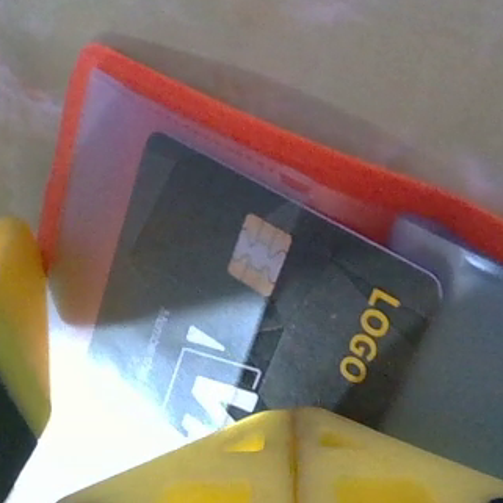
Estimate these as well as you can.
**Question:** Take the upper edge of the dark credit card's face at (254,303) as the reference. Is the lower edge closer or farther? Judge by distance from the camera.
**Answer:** farther

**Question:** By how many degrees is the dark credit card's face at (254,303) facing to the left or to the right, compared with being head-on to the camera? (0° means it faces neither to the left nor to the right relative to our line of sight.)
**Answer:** 33 degrees to the left

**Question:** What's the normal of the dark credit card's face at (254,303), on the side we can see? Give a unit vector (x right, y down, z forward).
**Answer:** x=-0.54, y=0.18, z=-0.82

